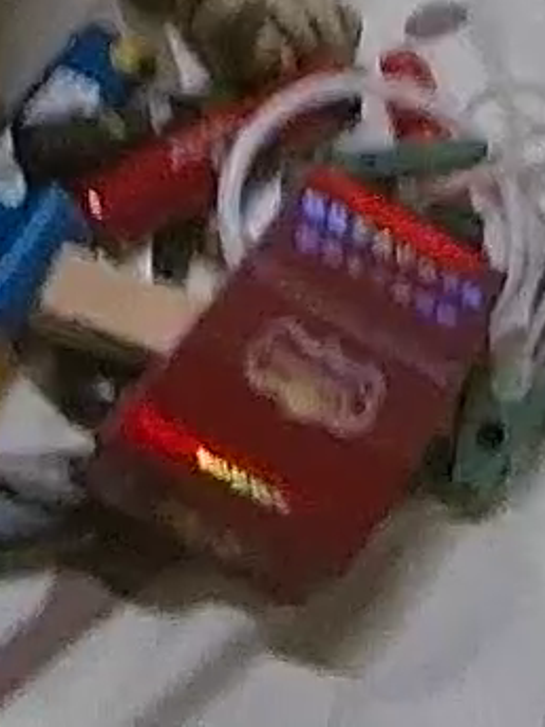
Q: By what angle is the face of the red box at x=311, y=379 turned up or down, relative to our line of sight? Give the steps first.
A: Normal (right, down, forward): [0.31, -0.42, -0.86]
Result: up by 26 degrees
